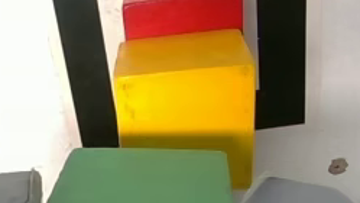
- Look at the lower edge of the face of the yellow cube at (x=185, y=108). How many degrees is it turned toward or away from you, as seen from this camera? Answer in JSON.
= {"direction": "away", "degrees": 17}
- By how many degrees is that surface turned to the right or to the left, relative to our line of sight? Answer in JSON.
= {"direction": "none", "degrees": 0}
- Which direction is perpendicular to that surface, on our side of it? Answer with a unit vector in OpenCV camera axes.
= [0.00, 0.28, -0.96]
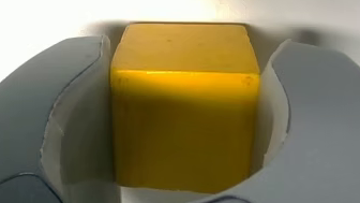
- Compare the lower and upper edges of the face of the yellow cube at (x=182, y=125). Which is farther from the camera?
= Lower
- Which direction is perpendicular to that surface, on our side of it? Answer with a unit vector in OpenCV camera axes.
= [-0.06, 0.41, -0.91]
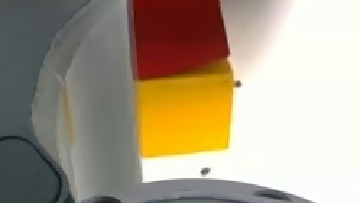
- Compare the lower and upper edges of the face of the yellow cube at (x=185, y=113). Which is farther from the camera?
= Lower
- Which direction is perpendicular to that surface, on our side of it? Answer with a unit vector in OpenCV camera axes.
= [0.19, 0.62, -0.76]
